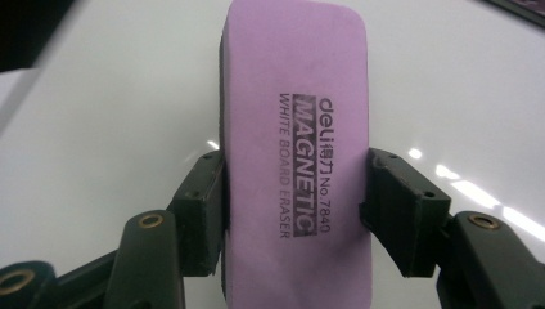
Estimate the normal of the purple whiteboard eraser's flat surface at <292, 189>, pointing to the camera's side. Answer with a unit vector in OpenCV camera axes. [0.22, 0.01, -0.98]
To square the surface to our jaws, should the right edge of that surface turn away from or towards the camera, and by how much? Turn it 12 degrees towards the camera.
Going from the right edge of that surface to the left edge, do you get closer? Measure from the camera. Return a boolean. True
